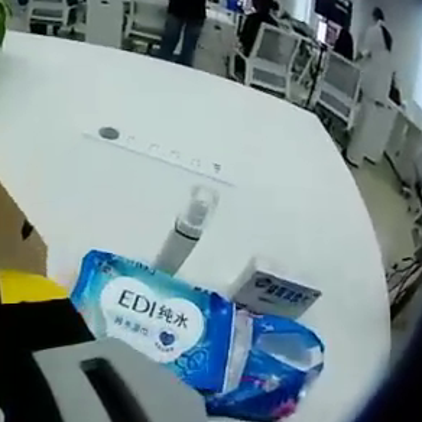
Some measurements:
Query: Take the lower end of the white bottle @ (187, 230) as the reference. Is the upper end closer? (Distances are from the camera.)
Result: Yes.
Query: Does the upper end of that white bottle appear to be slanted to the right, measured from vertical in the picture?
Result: Yes.
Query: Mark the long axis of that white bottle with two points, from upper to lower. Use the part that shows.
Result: (209, 187) and (162, 271)
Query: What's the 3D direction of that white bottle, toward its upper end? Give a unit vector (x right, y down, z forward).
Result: (0.43, -0.79, -0.44)
